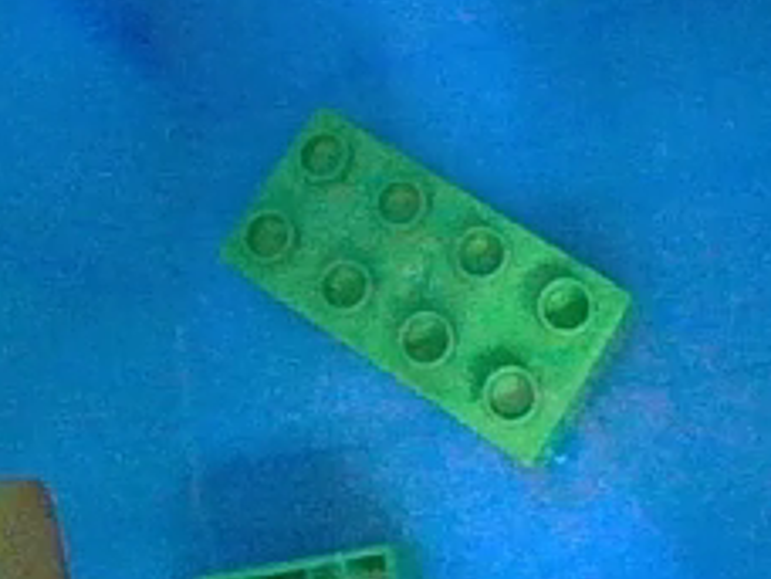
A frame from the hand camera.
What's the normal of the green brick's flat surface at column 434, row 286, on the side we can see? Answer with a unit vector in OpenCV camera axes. x=-0.23, y=-0.15, z=-0.96
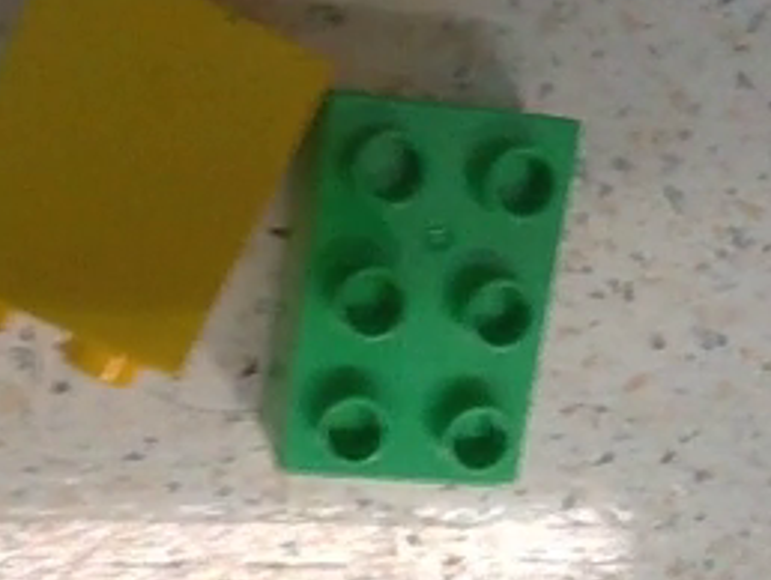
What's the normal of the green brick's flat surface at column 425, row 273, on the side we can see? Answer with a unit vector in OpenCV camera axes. x=0.25, y=0.21, z=-0.94
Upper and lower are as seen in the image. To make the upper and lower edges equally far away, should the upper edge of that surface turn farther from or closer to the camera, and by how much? turn it 12 degrees farther from the camera
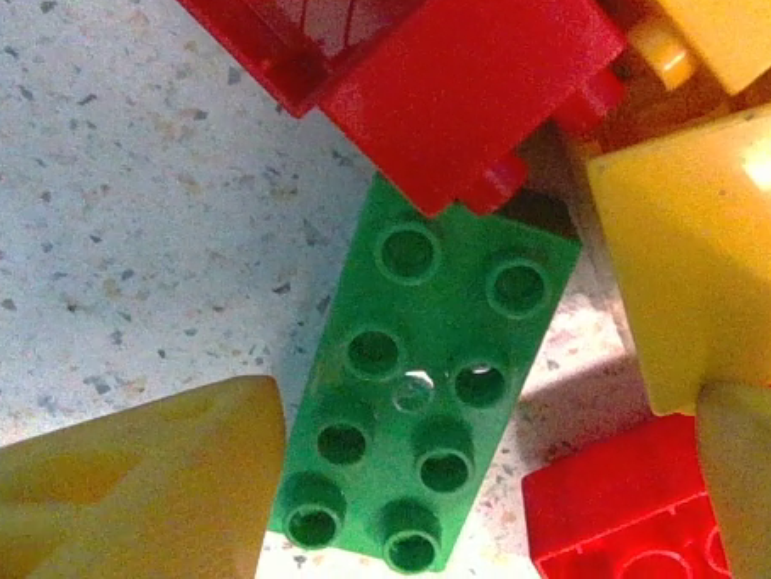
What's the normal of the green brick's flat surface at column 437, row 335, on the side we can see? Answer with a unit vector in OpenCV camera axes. x=-0.10, y=0.43, z=-0.90
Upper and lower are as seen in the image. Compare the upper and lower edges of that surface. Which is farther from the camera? lower
